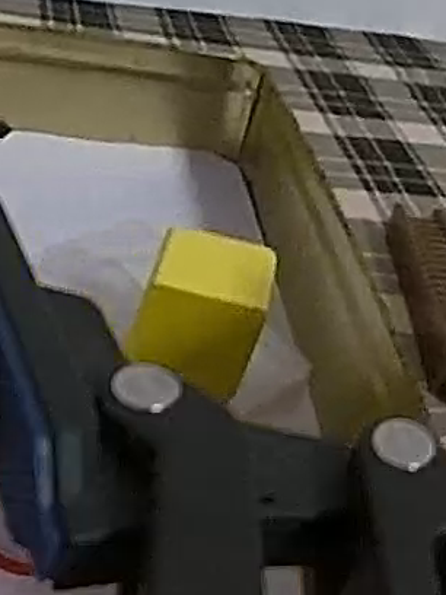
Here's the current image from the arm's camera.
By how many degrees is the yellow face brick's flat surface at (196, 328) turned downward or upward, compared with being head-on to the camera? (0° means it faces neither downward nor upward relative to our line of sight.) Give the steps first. Normal (right, down, forward): [-0.01, 0.59, -0.81]
Result: 38 deg down
